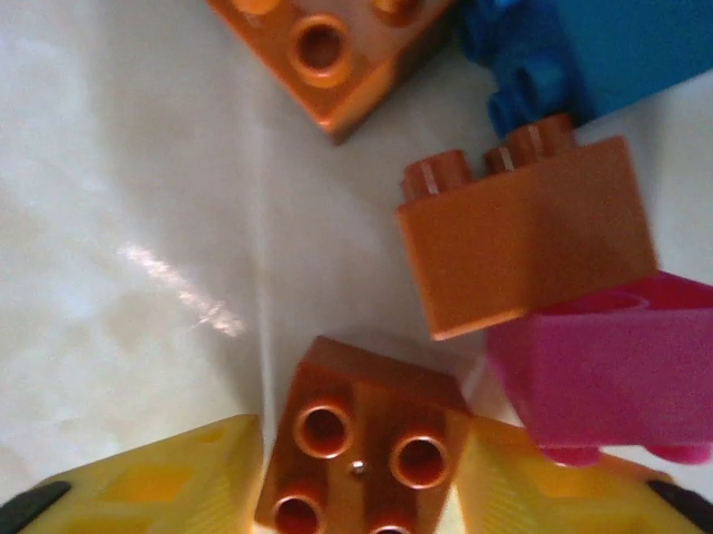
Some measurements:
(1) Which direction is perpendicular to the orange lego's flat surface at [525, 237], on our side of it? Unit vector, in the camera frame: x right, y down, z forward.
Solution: x=-0.09, y=0.06, z=-0.99
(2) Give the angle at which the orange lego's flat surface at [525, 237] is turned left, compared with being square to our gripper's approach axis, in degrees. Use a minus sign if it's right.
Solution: 6
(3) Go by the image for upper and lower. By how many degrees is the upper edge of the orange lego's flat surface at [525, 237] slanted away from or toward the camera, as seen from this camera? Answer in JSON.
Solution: {"direction": "none", "degrees": 0}
